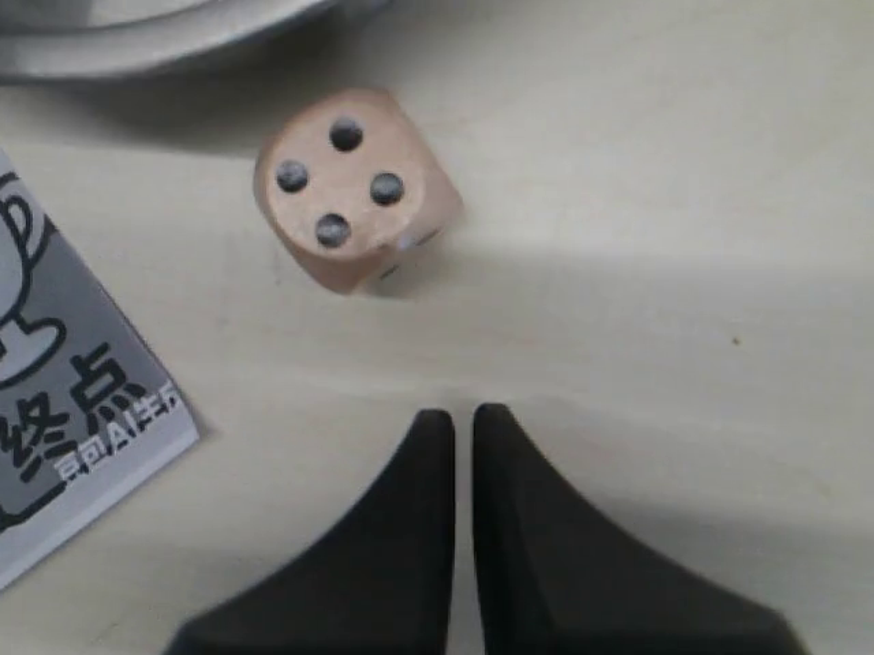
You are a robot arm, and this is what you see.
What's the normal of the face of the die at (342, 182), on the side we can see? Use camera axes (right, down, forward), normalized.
[-0.07, 0.06, -1.00]
